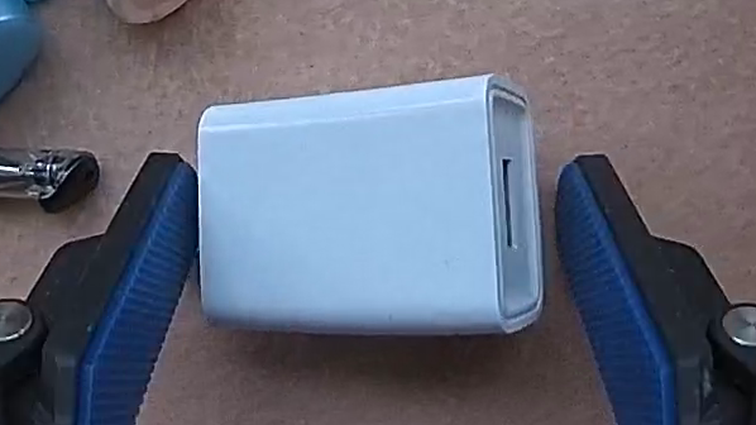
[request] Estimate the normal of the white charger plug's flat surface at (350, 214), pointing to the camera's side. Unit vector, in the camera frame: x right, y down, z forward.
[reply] [-0.32, 0.03, -0.95]
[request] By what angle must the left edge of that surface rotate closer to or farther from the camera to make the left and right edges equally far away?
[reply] Turn it 21° closer to the camera.
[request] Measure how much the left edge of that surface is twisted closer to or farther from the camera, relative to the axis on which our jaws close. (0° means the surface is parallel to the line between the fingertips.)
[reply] 19° farther.
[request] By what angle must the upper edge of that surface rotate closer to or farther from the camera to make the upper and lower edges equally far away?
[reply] Turn it 2° farther from the camera.
